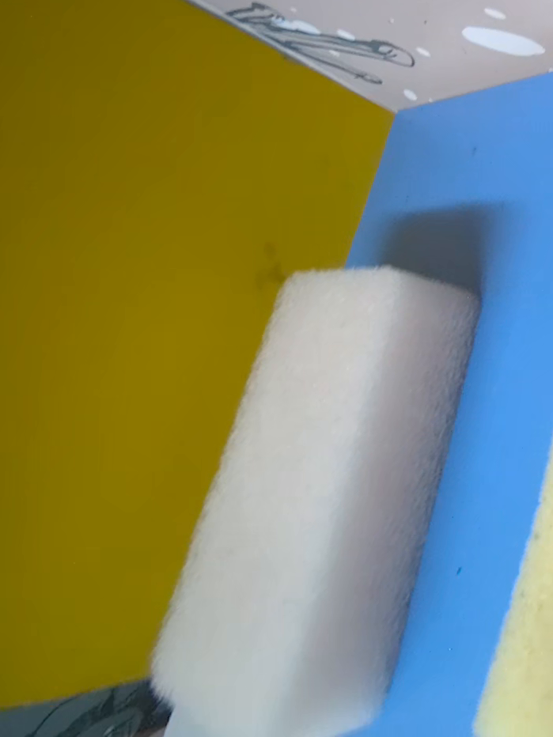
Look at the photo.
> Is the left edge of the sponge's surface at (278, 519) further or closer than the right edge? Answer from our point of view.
Further
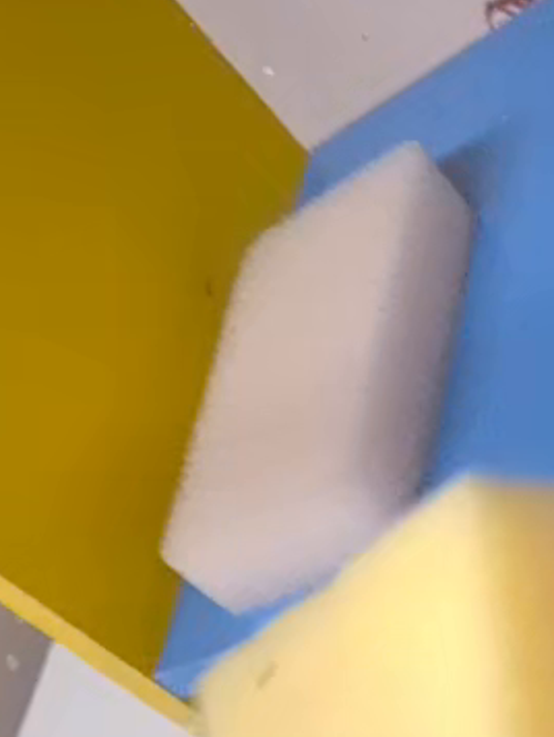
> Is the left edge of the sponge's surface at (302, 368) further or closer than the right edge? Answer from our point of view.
Further
